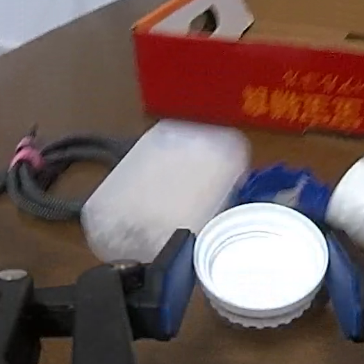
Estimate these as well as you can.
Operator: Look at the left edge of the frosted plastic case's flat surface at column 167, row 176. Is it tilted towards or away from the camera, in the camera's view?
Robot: Away from the camera
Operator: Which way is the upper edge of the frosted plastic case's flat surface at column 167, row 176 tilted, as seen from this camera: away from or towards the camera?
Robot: Away from the camera
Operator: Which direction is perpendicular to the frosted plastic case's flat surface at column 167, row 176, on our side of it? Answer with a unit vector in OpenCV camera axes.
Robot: x=-0.12, y=-0.76, z=-0.64
